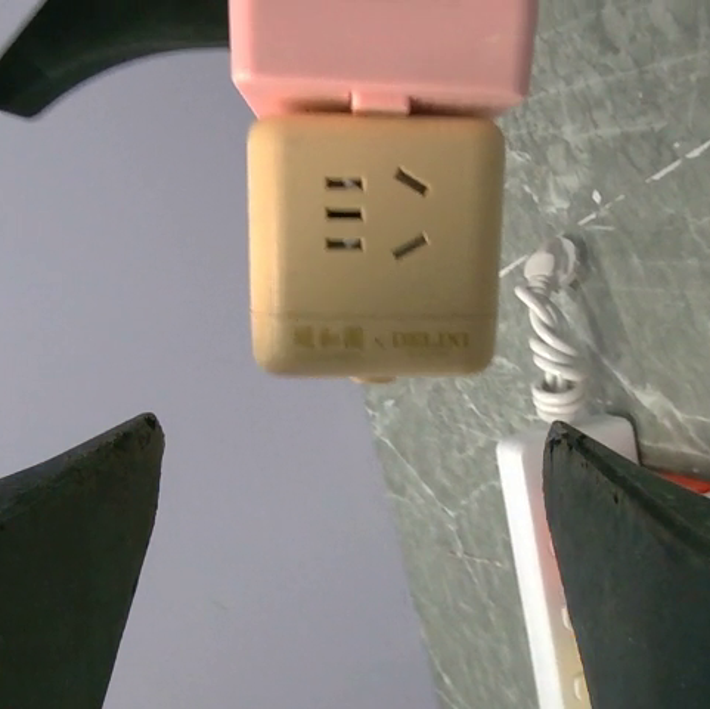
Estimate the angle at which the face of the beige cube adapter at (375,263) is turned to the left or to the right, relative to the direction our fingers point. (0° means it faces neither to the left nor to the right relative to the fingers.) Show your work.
Normal (right, down, forward): [0.02, 0.20, -0.98]
Fingers: [0.03, -0.77, 0.64]
Result: 5° right
